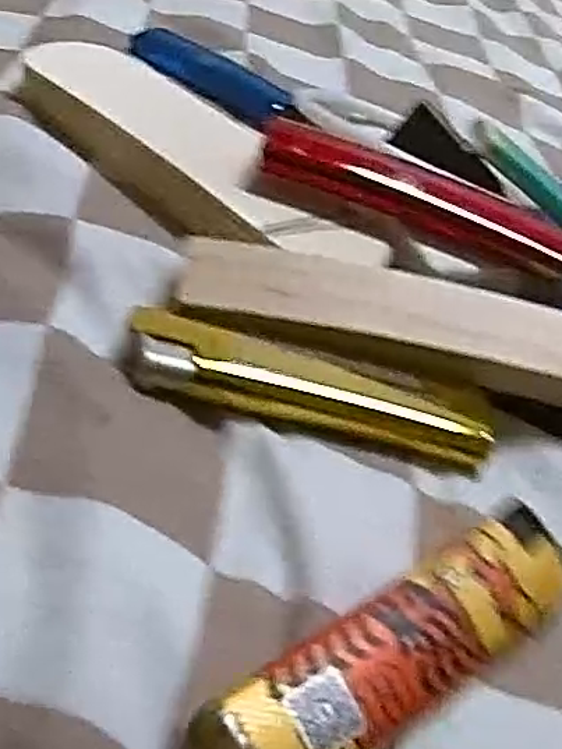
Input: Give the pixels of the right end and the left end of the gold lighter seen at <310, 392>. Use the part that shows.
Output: <492, 450> and <125, 345>
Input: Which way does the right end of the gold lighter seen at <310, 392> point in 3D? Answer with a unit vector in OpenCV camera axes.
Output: (0.96, 0.24, 0.16)
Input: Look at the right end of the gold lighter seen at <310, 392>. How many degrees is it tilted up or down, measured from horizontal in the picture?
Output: down by 16 degrees
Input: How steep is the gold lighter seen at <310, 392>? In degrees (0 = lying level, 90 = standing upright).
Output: 3 degrees
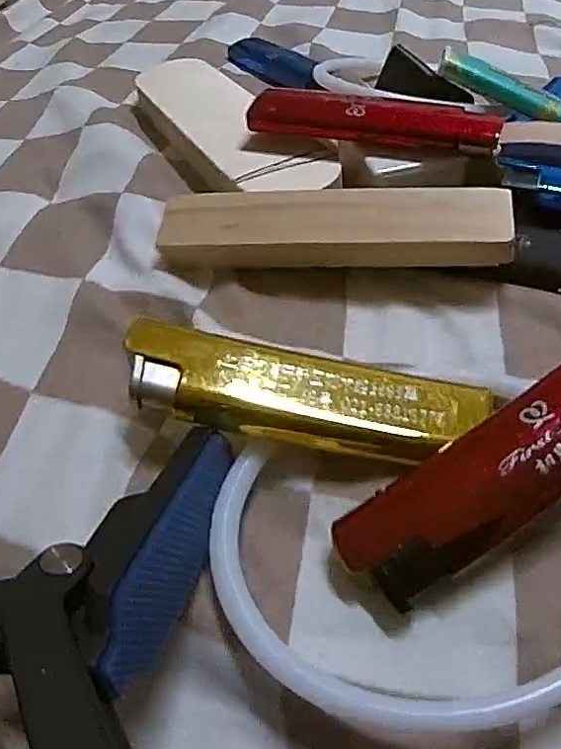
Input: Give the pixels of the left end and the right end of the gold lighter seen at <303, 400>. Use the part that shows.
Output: <120, 356> and <489, 435>
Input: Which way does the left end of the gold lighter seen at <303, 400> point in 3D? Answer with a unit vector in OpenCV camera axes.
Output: (-0.97, -0.21, 0.09)
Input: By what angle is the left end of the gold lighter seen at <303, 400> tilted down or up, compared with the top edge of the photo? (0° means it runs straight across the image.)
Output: up by 12 degrees
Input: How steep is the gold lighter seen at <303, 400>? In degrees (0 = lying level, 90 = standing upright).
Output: 12 degrees
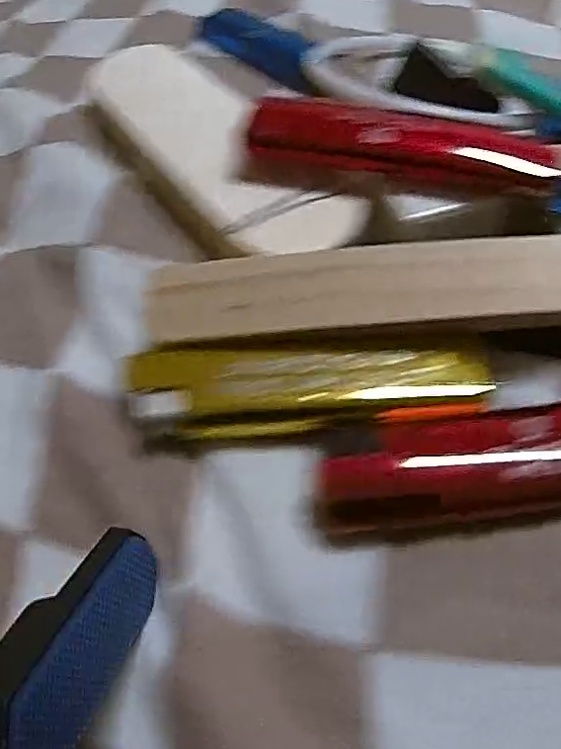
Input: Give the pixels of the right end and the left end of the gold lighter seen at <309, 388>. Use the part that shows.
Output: <493, 375> and <126, 401>
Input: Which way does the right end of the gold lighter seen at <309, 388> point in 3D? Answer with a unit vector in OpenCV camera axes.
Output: (0.99, -0.07, -0.13)
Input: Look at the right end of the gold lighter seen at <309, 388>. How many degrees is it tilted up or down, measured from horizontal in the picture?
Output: up by 4 degrees
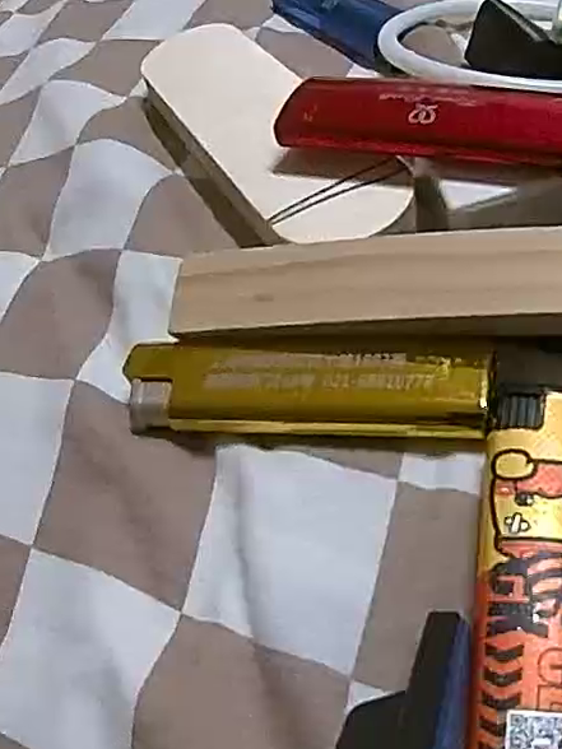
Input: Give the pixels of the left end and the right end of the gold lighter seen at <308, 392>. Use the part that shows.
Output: <124, 389> and <494, 397>
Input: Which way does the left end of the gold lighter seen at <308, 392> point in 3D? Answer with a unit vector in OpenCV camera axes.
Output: (-0.93, -0.02, 0.36)
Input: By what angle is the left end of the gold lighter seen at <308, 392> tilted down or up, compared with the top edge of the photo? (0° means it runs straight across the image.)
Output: up by 1 degree
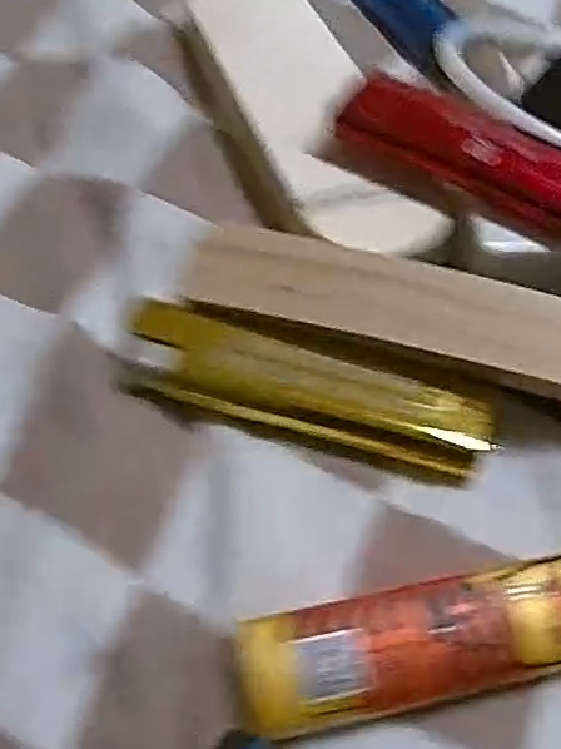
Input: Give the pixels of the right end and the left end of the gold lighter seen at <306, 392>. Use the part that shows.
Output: <490, 451> and <123, 337>
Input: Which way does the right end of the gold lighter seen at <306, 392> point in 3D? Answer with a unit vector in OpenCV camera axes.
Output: (0.94, 0.30, -0.18)
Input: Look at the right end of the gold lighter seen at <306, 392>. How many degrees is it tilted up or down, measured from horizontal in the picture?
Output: down by 17 degrees
